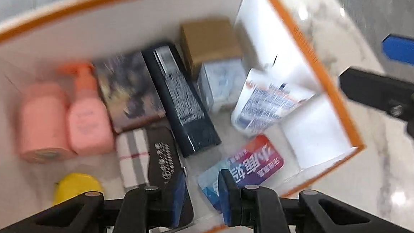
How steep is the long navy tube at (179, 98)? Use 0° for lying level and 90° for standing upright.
5°.
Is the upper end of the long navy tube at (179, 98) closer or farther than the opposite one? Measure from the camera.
Farther.
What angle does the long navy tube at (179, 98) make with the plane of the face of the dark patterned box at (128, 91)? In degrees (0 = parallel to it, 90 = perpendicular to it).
4°.
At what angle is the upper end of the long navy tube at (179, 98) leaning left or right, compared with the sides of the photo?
24° left.
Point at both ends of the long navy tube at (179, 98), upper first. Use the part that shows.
(155, 44) and (204, 151)
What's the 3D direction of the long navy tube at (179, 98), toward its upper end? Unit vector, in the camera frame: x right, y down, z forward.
x=-0.42, y=-0.89, z=0.19
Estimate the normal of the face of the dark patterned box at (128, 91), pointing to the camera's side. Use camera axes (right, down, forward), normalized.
x=0.16, y=-0.36, z=-0.92
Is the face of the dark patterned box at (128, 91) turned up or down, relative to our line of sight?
Up.
